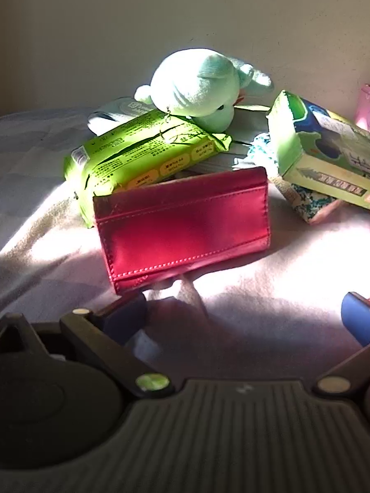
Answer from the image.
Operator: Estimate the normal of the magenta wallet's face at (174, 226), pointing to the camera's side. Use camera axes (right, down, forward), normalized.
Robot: [0.29, 0.29, -0.91]
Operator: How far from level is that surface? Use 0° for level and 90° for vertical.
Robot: 67 degrees.
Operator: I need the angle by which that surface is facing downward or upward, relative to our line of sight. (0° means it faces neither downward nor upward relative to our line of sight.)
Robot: Down by 14 degrees.
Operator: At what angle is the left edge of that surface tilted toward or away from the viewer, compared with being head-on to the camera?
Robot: Toward by 15 degrees.
